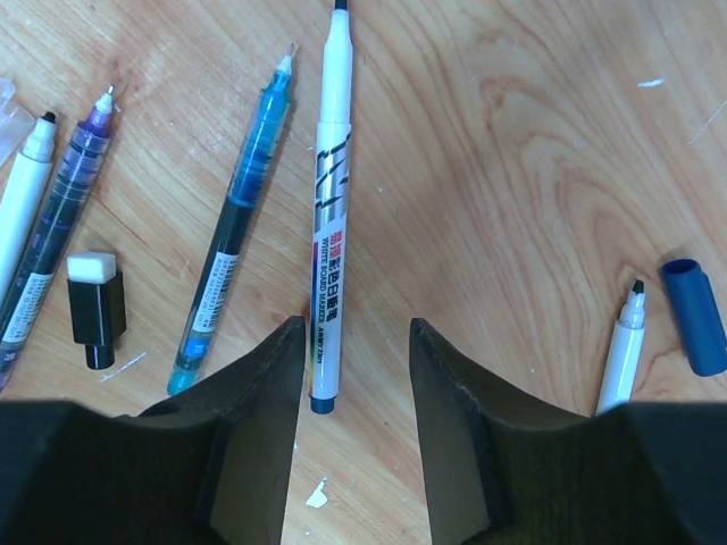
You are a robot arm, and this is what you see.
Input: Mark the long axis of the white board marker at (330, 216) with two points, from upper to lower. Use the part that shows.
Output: (340, 0) and (322, 413)
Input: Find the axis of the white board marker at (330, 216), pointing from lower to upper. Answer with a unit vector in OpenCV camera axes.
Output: (0.07, -0.95, -0.31)
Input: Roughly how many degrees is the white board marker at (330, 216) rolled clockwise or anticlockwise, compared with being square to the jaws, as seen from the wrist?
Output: clockwise by 4°
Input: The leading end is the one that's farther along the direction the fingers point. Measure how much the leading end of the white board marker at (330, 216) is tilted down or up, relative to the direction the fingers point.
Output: up by 58°
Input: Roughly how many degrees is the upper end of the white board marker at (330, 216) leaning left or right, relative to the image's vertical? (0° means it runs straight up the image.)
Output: right by 2°
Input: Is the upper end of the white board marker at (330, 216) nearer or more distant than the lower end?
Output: nearer
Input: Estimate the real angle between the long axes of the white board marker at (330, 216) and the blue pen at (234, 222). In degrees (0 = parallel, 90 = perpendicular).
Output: 19°
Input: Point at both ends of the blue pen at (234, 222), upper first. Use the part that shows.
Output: (293, 48) and (177, 396)
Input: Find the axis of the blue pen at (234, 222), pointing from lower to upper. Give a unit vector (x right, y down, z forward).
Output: (0.39, -0.88, -0.29)
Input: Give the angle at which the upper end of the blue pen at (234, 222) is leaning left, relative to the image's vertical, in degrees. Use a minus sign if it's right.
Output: -18
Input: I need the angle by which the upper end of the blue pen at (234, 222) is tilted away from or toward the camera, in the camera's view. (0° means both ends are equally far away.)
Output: toward by 20°
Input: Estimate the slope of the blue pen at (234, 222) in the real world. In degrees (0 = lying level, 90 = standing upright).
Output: 1°
